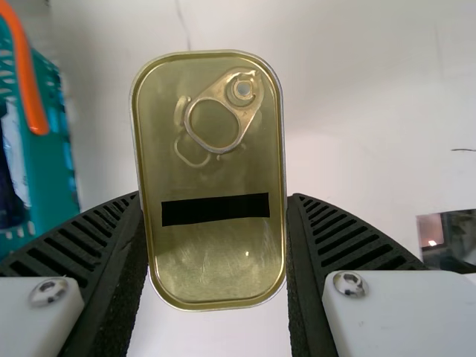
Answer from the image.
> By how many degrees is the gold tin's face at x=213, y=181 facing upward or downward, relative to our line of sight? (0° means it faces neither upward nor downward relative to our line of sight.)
8° down.
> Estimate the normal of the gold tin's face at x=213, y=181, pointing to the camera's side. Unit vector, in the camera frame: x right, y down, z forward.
(0.04, 0.13, -0.99)
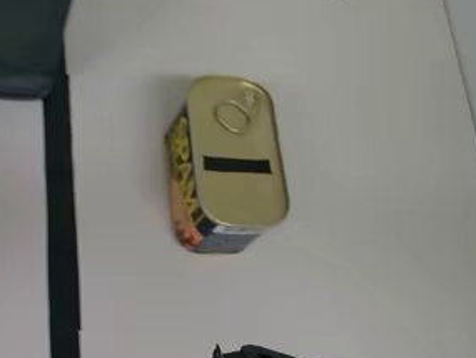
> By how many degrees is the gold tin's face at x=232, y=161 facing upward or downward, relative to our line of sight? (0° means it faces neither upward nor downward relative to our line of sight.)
30° up.
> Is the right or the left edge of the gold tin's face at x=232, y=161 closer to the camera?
Left.
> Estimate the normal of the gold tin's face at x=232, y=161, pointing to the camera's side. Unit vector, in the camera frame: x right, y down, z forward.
(0.36, -0.45, -0.82)
